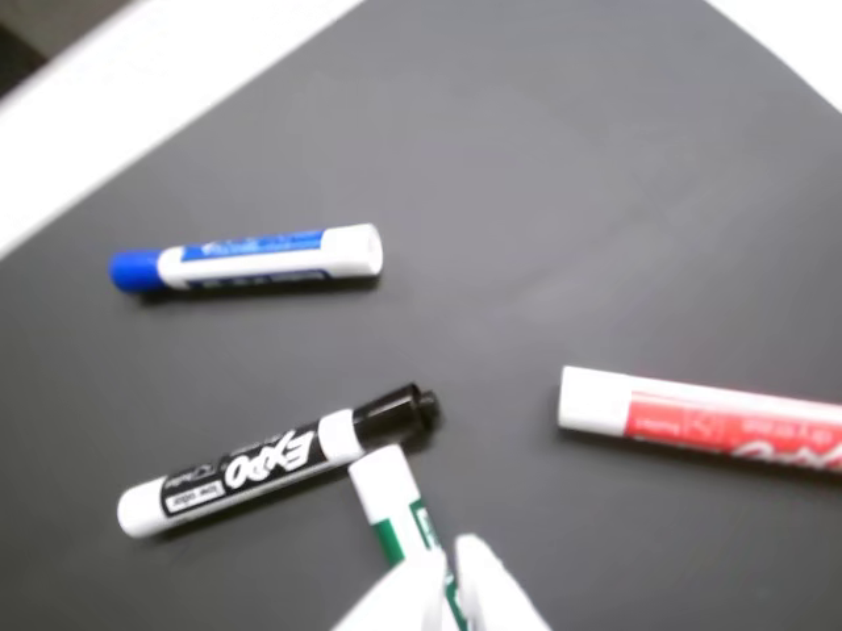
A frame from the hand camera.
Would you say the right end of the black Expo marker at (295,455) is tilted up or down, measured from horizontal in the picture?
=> up
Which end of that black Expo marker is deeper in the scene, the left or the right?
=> the left end
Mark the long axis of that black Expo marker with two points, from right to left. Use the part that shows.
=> (437,401) and (118,521)
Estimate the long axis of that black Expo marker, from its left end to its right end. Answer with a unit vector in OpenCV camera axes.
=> (0.92, -0.38, -0.14)
